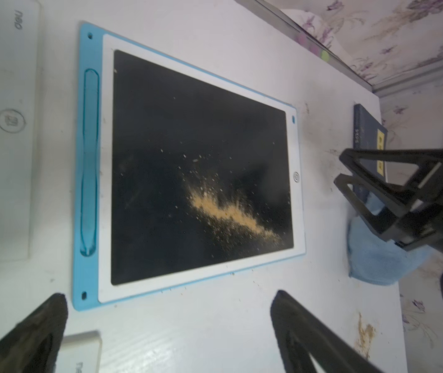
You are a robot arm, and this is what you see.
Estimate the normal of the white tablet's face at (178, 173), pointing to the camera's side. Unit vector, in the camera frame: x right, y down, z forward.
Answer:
x=0.70, y=-0.08, z=-0.71
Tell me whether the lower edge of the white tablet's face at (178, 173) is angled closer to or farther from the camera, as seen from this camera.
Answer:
closer
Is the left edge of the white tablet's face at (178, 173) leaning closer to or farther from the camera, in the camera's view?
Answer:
closer
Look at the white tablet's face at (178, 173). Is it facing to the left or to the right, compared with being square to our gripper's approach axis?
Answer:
right
